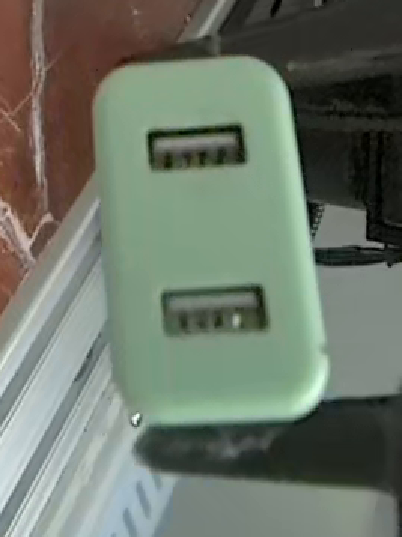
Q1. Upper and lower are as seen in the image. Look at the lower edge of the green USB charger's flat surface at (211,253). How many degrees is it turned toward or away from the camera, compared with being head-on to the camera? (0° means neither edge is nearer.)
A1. Toward by 5 degrees.

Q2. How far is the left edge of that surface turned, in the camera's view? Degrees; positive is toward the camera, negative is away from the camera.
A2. 4

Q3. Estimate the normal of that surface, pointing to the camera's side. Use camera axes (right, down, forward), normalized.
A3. (0.07, -0.07, -1.00)

